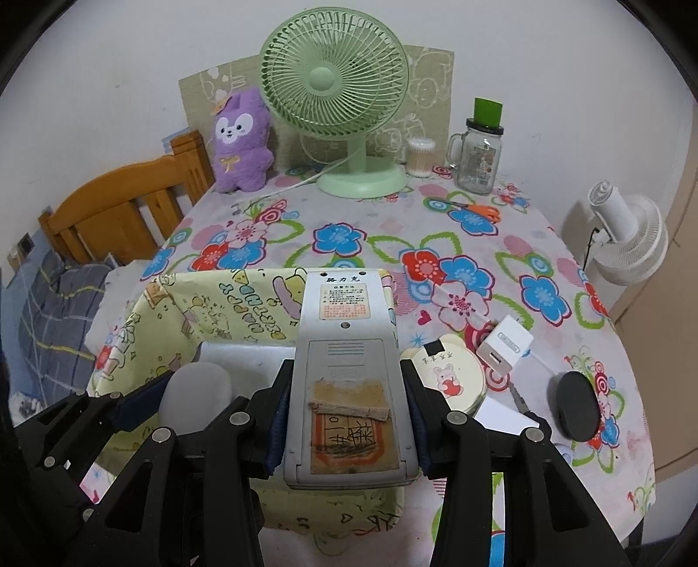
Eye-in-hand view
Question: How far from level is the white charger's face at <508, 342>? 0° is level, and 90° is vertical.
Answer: 4°.

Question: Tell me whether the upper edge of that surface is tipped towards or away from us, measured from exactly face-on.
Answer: Away.

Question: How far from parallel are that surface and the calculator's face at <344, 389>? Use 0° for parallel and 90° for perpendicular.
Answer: 15°.

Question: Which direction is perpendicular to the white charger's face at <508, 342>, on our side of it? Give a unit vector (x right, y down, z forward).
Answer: [-0.04, -0.64, -0.77]

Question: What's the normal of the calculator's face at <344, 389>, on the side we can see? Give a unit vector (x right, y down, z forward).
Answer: [-0.03, -0.81, -0.58]

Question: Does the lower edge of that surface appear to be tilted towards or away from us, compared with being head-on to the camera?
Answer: Towards.

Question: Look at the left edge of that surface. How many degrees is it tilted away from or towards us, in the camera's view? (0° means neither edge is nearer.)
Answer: 3° away.

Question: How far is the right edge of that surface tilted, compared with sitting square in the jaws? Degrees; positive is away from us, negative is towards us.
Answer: -2

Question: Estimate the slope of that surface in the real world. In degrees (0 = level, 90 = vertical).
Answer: 10°.

